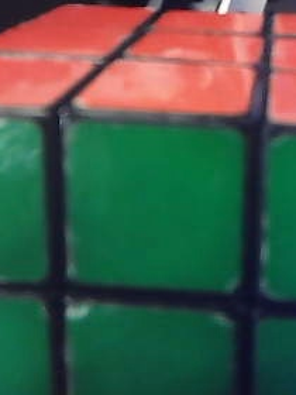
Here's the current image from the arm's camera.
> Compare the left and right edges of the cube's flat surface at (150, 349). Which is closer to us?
right
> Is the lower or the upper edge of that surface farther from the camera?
lower
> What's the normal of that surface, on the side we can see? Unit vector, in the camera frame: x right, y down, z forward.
x=-0.19, y=0.44, z=-0.88
